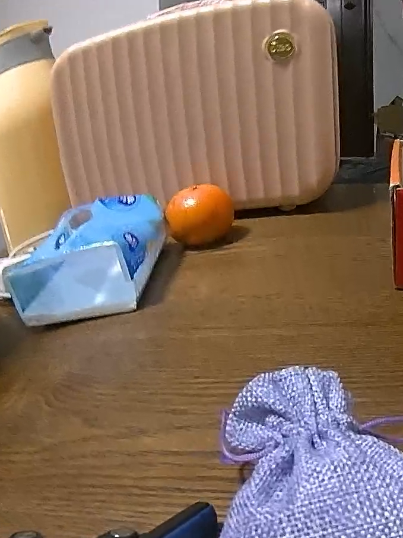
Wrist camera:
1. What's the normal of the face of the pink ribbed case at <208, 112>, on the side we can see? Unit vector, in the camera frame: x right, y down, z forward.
(-0.25, 0.42, -0.87)
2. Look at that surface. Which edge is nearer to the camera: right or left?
Right.
